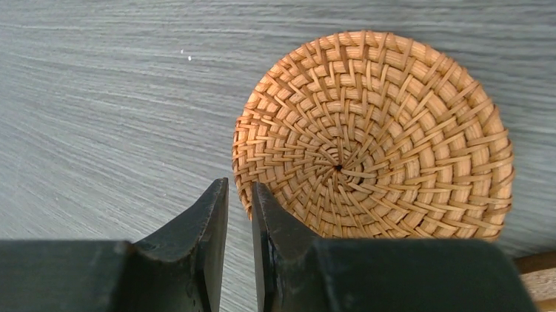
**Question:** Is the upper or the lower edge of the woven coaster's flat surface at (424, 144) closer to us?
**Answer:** the upper edge

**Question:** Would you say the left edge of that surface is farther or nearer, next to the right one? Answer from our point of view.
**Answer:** farther

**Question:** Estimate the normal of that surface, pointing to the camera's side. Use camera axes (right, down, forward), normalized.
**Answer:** (-0.52, 0.17, -0.84)

